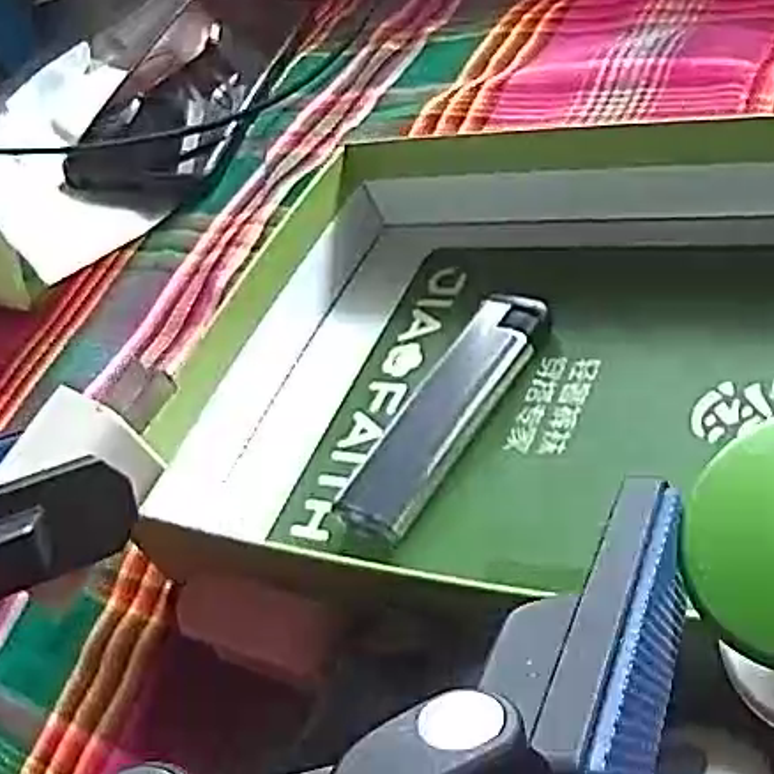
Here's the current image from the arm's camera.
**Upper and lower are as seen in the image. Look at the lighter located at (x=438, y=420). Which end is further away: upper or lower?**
upper

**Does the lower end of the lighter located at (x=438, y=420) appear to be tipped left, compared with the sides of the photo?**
yes

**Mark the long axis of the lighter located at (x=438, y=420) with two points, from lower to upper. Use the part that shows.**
(x=349, y=551) and (x=530, y=291)

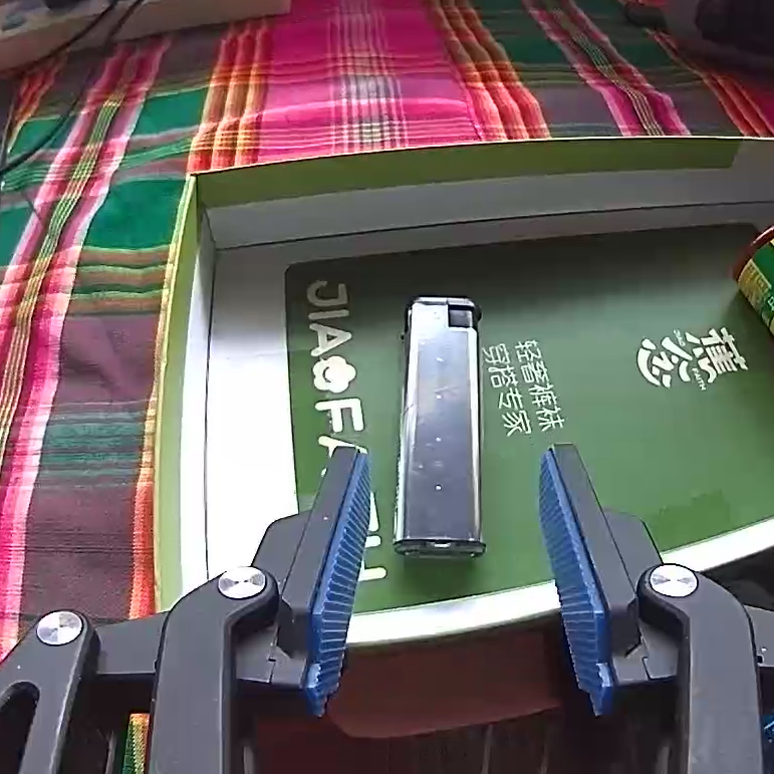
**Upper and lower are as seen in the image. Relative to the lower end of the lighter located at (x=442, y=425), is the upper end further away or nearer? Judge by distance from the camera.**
further away

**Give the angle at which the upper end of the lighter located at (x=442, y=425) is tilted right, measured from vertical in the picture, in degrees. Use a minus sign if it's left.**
2

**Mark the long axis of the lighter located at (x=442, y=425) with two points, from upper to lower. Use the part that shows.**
(x=447, y=296) and (x=437, y=555)

